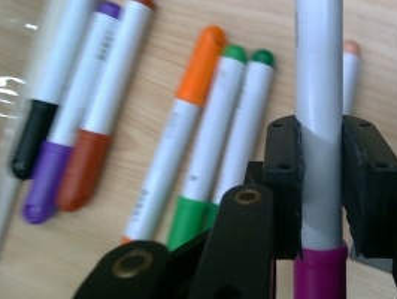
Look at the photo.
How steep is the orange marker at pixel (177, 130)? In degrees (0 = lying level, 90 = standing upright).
0°
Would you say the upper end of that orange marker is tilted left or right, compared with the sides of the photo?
Right
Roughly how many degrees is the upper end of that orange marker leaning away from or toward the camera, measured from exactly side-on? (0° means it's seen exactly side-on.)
3° toward the camera
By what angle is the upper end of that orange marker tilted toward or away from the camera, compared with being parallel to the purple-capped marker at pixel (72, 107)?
3° toward the camera
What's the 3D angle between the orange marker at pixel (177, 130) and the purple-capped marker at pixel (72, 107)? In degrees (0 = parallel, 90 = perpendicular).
4°
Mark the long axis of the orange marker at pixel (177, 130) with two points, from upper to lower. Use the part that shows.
(217, 27) and (134, 243)
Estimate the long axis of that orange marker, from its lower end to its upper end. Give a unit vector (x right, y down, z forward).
x=0.33, y=-0.94, z=-0.08
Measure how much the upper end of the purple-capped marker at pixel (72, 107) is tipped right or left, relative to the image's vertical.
20° right
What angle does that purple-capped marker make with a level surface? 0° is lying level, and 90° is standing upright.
1°
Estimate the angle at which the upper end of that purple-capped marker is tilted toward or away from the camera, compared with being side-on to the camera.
1° toward the camera
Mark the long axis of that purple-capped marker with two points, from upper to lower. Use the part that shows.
(111, 1) and (31, 223)
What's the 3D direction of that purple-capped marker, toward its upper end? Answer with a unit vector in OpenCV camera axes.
x=0.28, y=-0.96, z=-0.04
